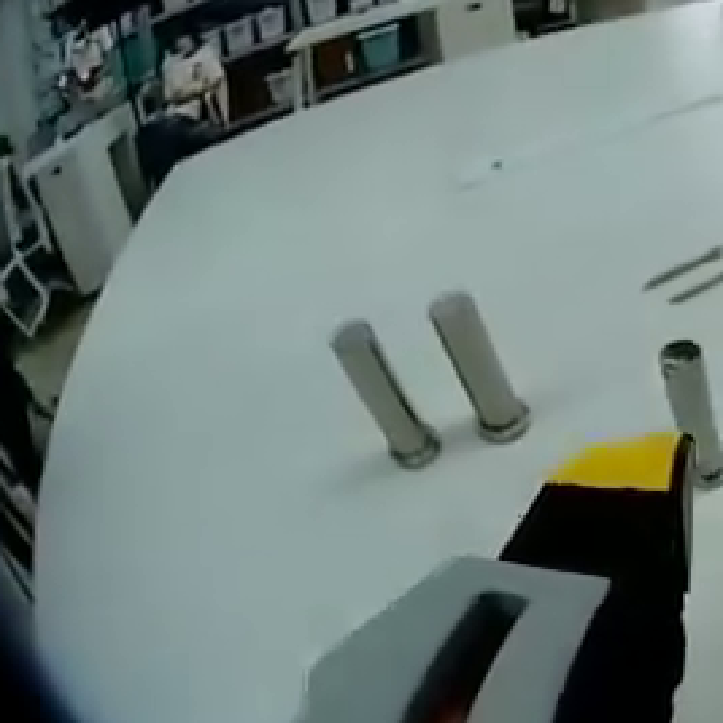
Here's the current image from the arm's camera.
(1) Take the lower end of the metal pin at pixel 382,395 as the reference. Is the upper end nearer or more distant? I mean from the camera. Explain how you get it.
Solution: Ends: upper 344,324; lower 424,464
Axis, lower to upper (right, down, forward): x=-0.41, y=-0.75, z=-0.52
Result: Nearer
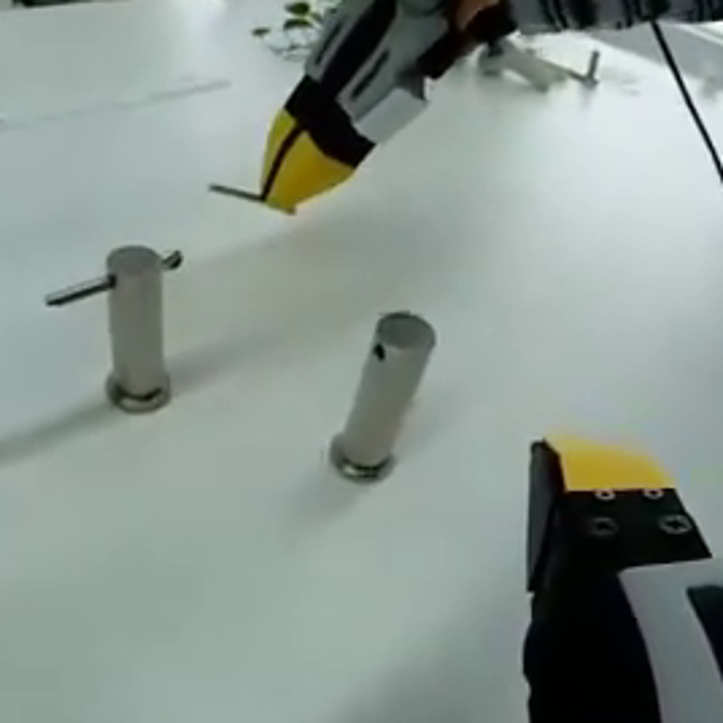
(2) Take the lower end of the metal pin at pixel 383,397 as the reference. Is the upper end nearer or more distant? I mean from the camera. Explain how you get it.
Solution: Ends: upper 412,314; lower 351,478
Axis, lower to upper (right, down, forward): x=0.21, y=-0.72, z=-0.66
Result: Nearer
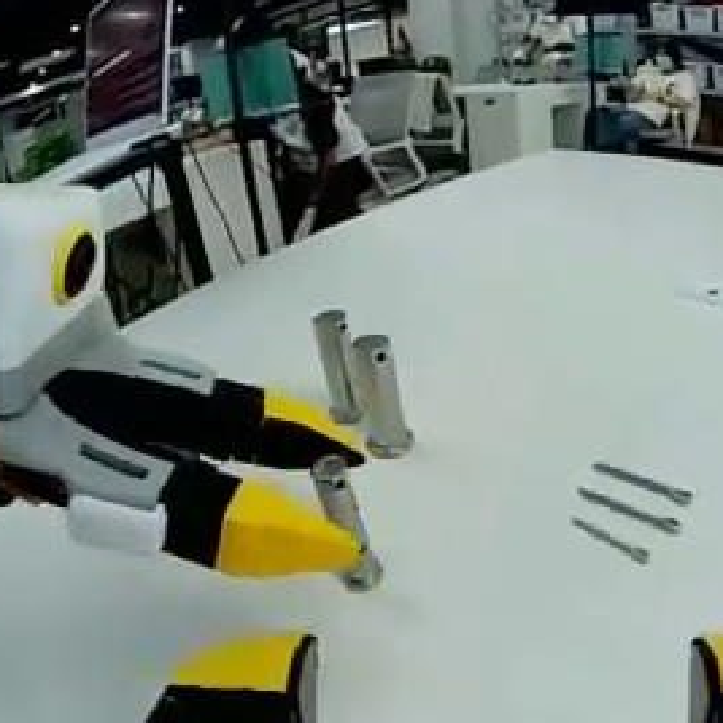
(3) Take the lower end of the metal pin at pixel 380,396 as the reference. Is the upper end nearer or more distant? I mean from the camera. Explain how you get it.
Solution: Ends: upper 367,335; lower 393,457
Axis, lower to upper (right, down, forward): x=-0.19, y=-0.88, z=-0.44
Result: Nearer
